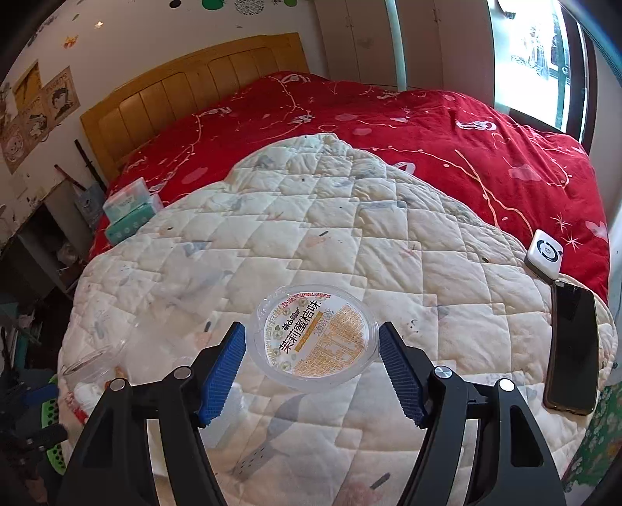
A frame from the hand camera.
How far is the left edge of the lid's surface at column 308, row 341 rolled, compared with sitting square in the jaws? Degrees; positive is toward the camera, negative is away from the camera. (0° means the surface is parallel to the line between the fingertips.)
-3
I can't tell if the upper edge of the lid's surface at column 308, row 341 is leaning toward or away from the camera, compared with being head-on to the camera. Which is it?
away
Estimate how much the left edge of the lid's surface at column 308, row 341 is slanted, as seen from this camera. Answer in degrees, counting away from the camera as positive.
3
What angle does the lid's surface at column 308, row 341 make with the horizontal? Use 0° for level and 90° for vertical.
9°
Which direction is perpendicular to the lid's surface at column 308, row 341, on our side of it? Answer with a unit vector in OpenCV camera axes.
x=-0.05, y=-0.63, z=-0.77
